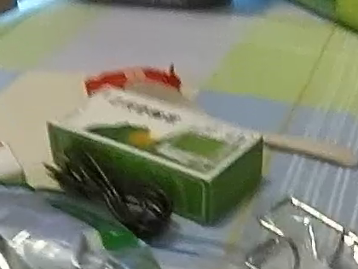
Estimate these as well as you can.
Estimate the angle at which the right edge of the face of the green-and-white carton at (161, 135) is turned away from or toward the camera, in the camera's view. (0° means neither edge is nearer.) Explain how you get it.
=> Normal (right, down, forward): (-0.03, -0.85, -0.52)
Result: 6° toward
